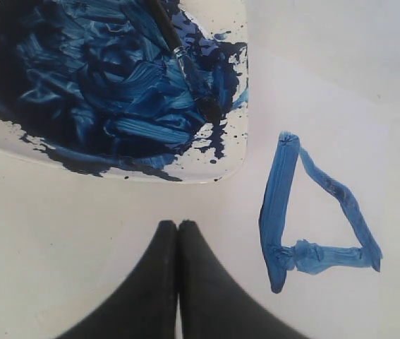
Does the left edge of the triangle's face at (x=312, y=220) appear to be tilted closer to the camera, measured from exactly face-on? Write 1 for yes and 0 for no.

1

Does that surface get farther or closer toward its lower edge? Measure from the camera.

Closer.

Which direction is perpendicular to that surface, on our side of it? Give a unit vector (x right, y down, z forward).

(0.31, -0.40, -0.87)

